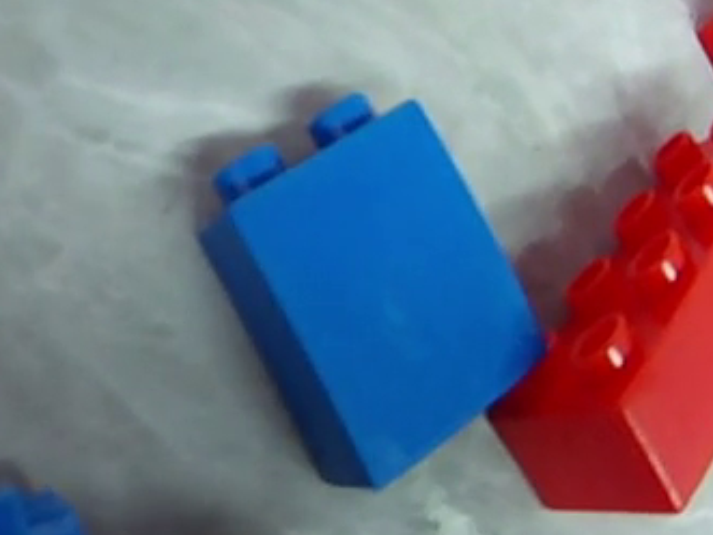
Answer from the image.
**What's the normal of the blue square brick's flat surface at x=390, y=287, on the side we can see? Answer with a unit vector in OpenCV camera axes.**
(0.39, -0.17, -0.90)

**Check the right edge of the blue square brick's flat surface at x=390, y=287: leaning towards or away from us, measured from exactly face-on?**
Away from us

